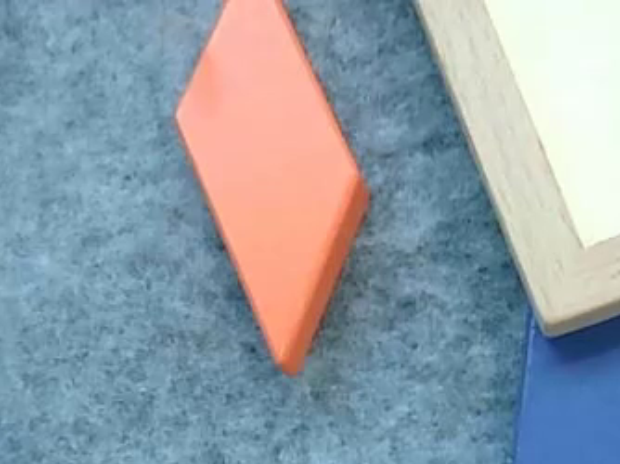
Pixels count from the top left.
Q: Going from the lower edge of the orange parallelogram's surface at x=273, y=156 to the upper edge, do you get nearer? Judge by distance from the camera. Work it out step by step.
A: Normal (right, down, forward): [-0.49, -0.33, -0.81]
Result: Nope.
